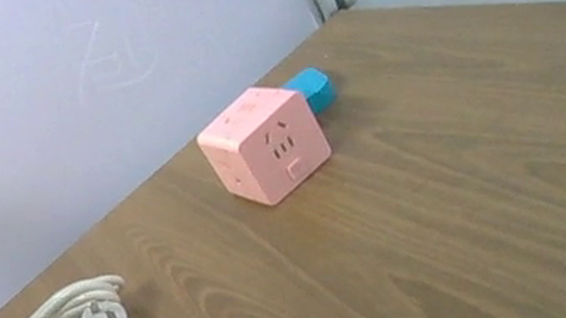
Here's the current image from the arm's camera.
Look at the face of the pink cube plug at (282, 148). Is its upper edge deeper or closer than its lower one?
closer
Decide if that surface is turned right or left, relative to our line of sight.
right
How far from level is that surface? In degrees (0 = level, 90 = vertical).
90°
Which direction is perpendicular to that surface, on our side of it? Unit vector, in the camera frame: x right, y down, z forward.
(0.56, 0.16, -0.81)
